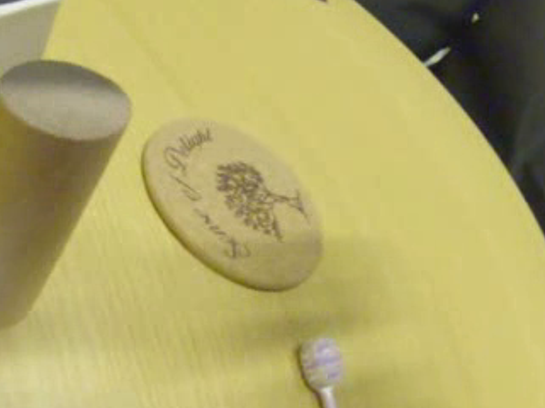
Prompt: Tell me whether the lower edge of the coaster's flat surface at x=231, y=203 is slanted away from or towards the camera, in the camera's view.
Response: Towards.

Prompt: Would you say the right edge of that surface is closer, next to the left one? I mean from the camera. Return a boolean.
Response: False

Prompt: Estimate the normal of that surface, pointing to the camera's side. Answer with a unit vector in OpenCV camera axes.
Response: [0.59, -0.54, -0.60]

